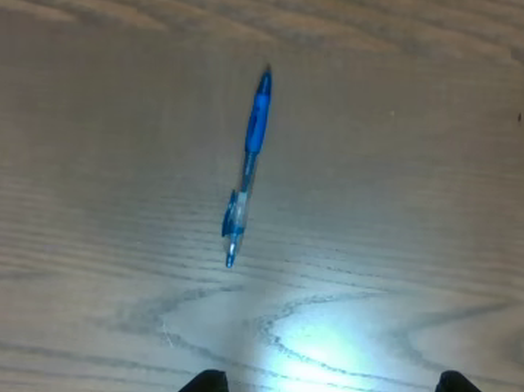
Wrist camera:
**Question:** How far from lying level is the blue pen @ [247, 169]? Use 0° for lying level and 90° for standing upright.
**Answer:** 3°

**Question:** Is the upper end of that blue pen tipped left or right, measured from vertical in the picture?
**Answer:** right

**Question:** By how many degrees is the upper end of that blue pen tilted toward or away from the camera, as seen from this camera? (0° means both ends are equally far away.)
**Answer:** toward the camera by 11°

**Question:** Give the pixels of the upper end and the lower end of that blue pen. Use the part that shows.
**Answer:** [270, 67] and [226, 267]

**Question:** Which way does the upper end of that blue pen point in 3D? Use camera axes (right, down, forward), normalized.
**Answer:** (0.22, -0.95, -0.23)

